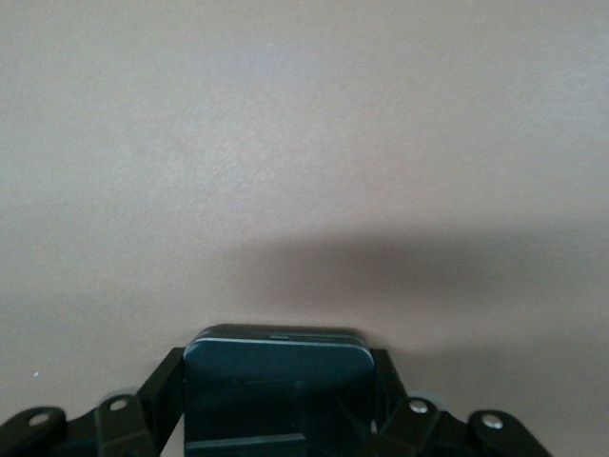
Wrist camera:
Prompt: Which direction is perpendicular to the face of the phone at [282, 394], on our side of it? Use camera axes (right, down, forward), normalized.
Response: (-0.03, 0.06, -1.00)

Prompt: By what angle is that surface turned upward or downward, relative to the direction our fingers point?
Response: 3° up

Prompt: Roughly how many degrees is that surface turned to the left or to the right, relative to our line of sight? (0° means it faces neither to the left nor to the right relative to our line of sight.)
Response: 5° left

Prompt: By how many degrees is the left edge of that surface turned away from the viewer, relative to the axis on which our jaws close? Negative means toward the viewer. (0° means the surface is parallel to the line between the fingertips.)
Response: 2

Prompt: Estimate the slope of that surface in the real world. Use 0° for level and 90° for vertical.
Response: 2°

